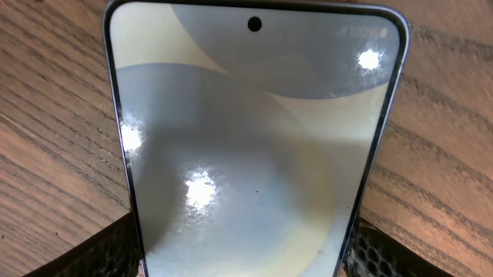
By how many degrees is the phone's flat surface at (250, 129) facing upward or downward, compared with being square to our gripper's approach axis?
up by 2°
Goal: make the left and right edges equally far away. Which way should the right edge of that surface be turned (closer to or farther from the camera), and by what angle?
turn it farther from the camera by 2°
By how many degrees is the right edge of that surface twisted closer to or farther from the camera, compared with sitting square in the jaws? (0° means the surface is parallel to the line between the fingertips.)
closer by 2°
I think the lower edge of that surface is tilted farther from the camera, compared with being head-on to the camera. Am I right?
yes
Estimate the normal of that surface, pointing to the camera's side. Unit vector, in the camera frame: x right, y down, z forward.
(-0.04, 0.40, -0.91)
